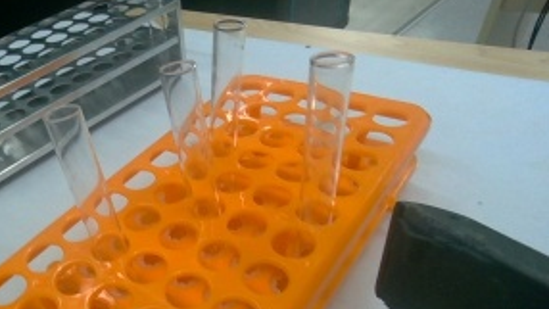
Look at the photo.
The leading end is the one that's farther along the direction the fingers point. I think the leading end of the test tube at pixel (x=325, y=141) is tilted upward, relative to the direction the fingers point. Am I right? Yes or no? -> No.
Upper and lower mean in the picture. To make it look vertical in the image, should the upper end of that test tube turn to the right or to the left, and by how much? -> Turn it left by 6°.
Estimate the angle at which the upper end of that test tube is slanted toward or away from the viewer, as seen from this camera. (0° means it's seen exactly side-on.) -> Toward by 29°.
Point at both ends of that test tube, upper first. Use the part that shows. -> (x=335, y=52) and (x=316, y=224)
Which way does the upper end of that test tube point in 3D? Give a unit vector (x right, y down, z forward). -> (0.00, -0.87, -0.50)
